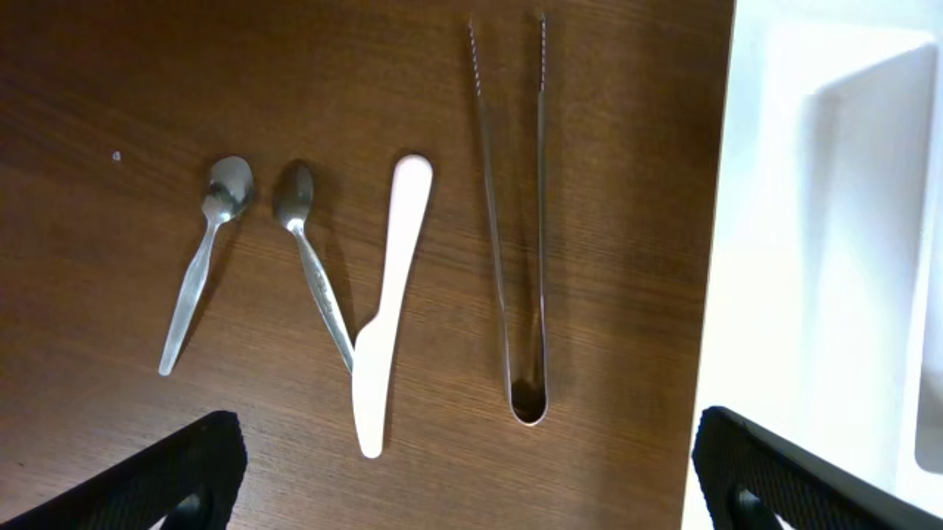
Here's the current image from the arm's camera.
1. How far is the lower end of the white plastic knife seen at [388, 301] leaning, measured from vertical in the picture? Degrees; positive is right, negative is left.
-12
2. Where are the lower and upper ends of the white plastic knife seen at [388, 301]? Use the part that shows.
[356, 455] and [419, 156]
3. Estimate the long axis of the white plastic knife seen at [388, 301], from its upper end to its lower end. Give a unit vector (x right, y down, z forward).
(-0.21, 0.98, -0.01)
